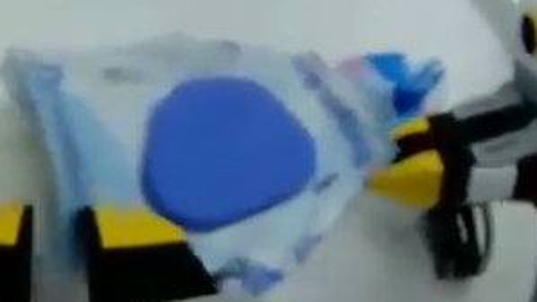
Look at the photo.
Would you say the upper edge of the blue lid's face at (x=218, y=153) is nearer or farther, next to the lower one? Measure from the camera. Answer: farther
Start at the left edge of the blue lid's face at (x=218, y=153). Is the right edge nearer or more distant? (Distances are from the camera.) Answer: more distant
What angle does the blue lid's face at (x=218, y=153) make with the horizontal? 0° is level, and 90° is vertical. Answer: 2 deg
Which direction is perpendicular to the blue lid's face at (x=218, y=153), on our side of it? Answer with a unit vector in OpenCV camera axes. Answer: [0.61, -0.44, -0.65]
